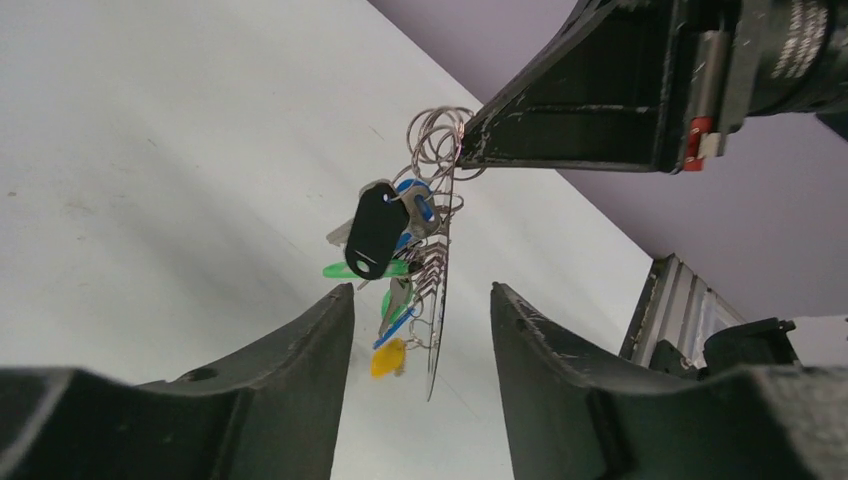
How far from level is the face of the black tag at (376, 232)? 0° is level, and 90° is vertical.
63 deg
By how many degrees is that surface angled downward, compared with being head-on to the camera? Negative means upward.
14
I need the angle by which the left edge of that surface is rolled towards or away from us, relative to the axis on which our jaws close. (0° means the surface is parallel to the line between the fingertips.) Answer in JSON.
{"direction": "away", "degrees": 8}
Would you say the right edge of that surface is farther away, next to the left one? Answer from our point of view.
No
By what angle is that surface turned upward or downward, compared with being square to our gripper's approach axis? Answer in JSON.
{"direction": "up", "degrees": 36}
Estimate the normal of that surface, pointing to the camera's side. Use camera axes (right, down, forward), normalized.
x=-0.15, y=0.24, z=-0.96
